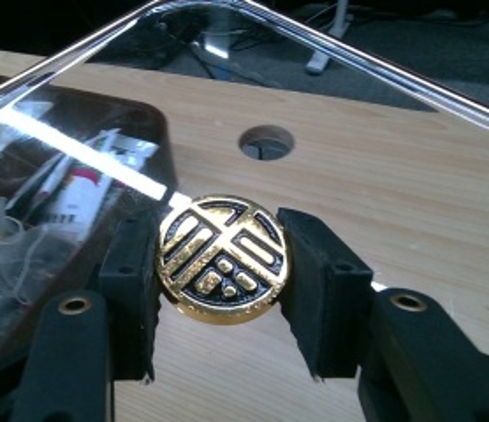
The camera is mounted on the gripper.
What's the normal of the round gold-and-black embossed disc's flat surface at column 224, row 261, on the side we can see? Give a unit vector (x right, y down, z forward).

(0.02, -0.52, -0.85)

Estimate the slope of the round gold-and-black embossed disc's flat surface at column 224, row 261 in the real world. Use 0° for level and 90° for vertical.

9 degrees

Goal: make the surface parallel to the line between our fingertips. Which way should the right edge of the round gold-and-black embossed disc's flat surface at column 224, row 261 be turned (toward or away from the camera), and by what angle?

turn it away from the camera by 7 degrees

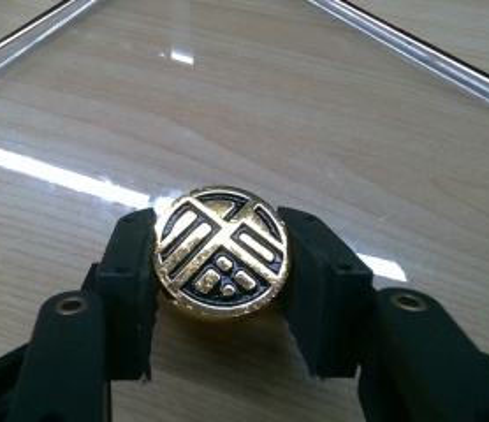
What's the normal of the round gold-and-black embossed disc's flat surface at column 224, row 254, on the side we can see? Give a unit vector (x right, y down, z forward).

(0.06, -0.39, -0.92)

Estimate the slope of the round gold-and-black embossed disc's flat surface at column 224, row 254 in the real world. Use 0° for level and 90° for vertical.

5 degrees

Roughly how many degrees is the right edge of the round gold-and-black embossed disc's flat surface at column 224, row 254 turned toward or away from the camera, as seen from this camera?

away by 1 degree

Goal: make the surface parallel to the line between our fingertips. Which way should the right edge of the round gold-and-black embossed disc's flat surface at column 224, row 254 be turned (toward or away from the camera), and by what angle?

turn it away from the camera by 5 degrees

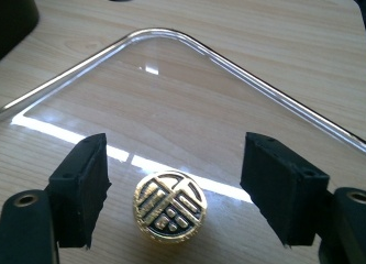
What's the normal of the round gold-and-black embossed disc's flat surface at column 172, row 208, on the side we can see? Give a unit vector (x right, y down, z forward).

(0.09, -0.46, -0.88)

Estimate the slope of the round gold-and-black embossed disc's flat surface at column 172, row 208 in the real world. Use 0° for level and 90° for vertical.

6 degrees

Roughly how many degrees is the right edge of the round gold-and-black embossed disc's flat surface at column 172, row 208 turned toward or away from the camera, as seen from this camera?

away by 3 degrees

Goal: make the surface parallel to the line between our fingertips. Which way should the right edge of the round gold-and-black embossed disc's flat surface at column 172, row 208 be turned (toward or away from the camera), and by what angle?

turn it away from the camera by 1 degree

